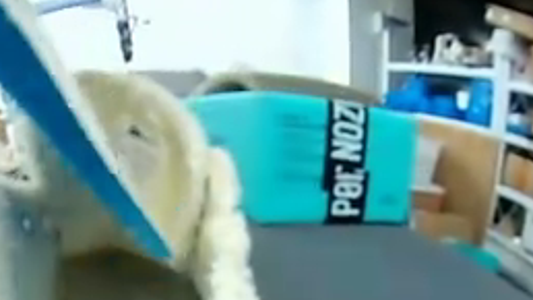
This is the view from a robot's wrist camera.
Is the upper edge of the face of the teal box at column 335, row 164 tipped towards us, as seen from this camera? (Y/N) Y
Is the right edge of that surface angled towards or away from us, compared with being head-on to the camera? Away
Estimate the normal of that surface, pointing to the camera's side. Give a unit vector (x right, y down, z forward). (0.45, 0.11, -0.89)
